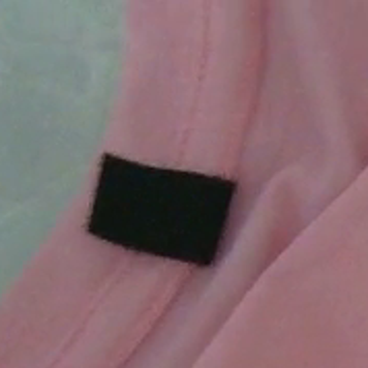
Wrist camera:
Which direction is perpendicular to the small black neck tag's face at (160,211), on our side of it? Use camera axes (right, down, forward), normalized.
x=-0.27, y=-0.27, z=-0.92
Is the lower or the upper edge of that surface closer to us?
Lower.
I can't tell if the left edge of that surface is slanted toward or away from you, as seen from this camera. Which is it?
Away.
